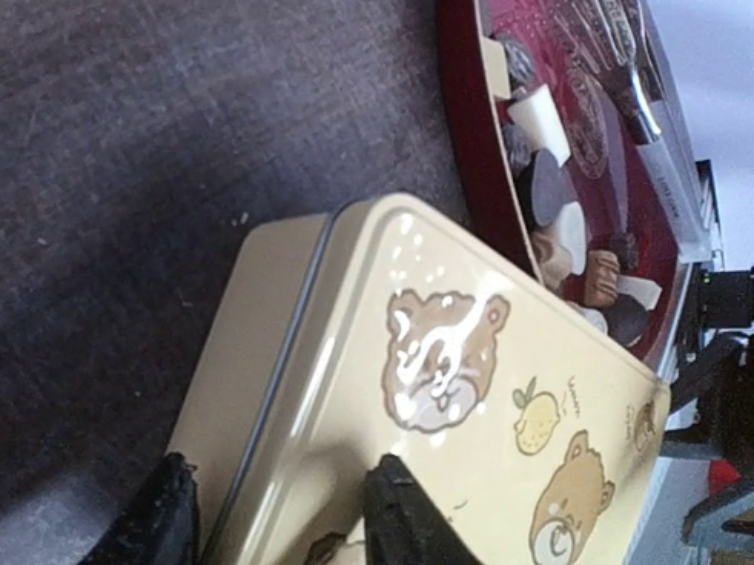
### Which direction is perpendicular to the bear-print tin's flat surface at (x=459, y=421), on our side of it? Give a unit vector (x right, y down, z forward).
(0.65, 0.01, -0.76)

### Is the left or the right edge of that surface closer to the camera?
left

